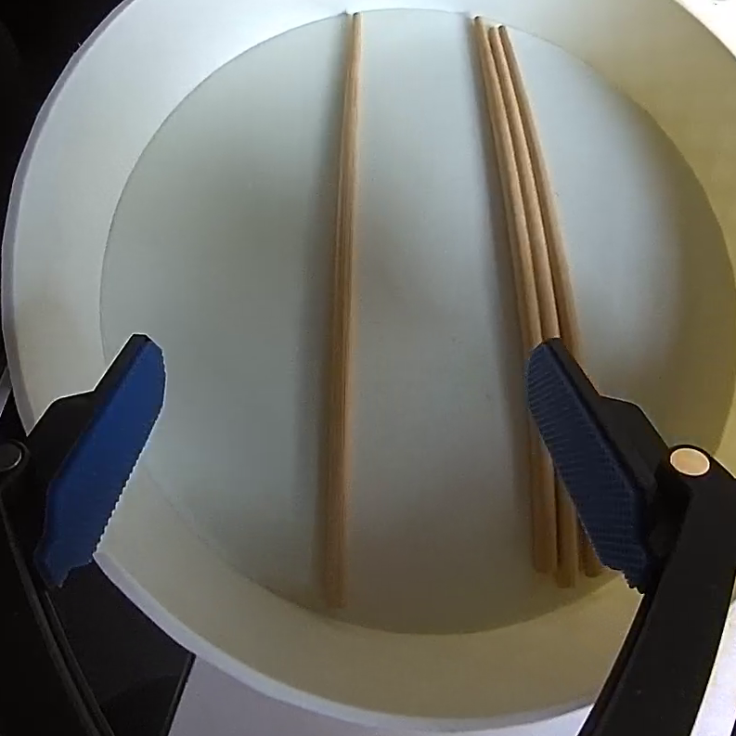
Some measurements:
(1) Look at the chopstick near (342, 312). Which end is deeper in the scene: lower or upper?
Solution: Upper.
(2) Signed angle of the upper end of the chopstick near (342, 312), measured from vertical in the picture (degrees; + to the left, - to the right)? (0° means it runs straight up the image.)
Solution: -2
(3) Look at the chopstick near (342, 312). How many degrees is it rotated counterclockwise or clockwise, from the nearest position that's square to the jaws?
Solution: CW by 3 degrees.
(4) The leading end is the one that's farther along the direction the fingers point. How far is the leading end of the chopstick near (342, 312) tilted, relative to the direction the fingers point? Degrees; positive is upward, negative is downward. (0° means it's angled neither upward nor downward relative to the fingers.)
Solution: 47
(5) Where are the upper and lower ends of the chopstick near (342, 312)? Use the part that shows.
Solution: (354, 13) and (330, 608)
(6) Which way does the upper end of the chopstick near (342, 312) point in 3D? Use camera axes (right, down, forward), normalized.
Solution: x=0.02, y=-0.98, z=0.18
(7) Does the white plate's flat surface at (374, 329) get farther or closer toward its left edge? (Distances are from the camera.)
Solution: Closer.
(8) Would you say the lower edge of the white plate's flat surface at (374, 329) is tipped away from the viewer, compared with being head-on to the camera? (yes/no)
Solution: No.
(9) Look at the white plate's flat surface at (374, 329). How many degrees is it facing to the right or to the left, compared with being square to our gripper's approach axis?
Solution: Right by 6 degrees.
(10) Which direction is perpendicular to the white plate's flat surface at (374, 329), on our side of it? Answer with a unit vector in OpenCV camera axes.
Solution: x=0.13, y=-0.18, z=-0.98
